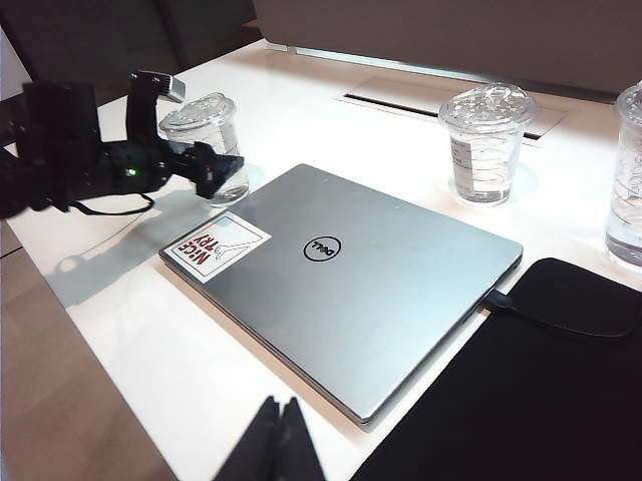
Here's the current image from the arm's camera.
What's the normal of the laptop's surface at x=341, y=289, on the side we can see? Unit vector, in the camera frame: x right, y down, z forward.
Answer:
[-0.18, -0.76, -0.62]
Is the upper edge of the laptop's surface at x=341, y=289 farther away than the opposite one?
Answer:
yep
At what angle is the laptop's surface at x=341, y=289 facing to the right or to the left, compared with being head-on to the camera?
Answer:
left by 12°
